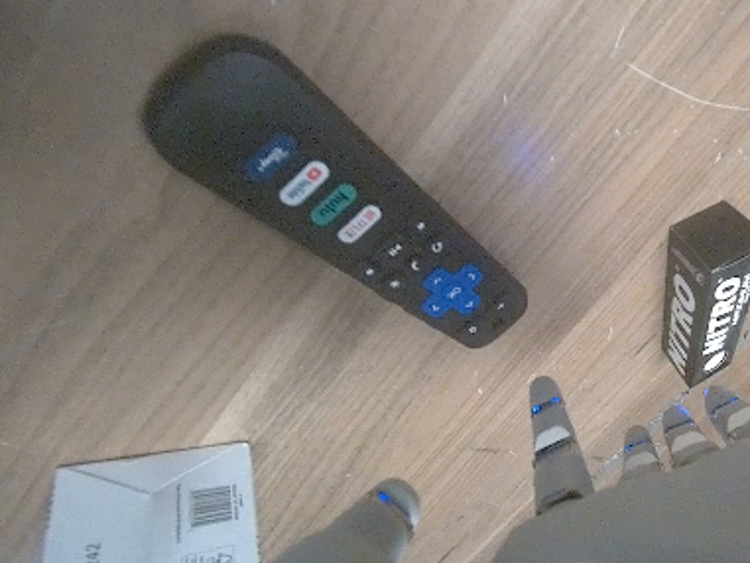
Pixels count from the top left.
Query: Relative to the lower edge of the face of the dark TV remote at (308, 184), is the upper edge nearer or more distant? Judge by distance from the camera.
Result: nearer
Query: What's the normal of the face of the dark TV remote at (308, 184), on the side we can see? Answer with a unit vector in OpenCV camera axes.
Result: x=0.10, y=0.60, z=-0.79
